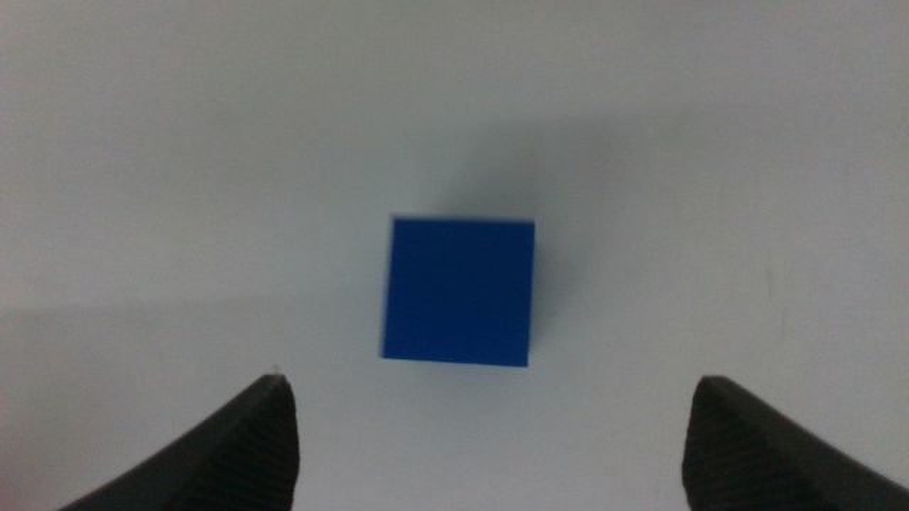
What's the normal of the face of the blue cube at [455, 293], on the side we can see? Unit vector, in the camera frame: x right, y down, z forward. x=-0.08, y=-0.13, z=-0.99
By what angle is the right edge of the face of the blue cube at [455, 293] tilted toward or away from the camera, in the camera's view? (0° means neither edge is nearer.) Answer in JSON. {"direction": "toward", "degrees": 5}
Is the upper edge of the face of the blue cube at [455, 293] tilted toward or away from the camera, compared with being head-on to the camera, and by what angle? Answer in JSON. {"direction": "away", "degrees": 4}
